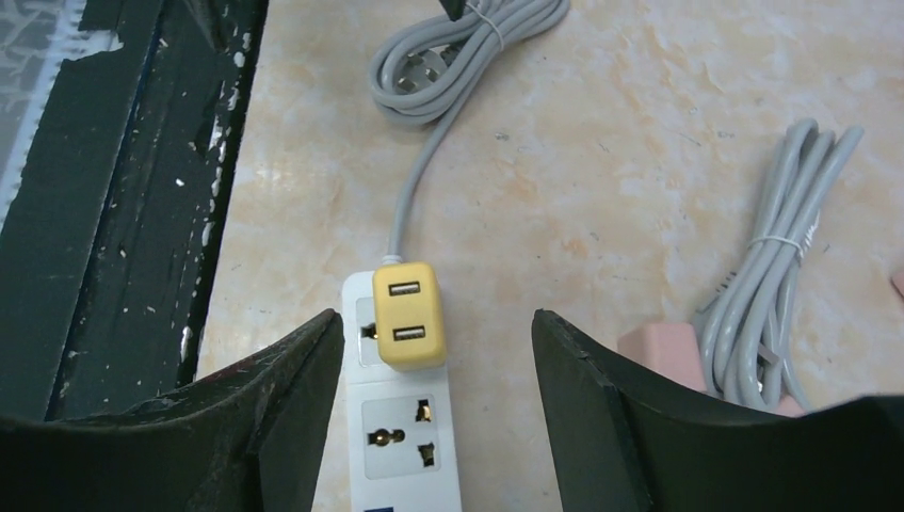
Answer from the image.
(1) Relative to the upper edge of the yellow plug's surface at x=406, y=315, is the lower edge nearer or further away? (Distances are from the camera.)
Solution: Nearer.
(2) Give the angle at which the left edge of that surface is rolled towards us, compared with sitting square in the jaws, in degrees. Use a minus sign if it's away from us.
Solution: -2
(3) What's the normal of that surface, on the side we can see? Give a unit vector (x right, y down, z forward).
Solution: (-0.02, -0.29, -0.96)
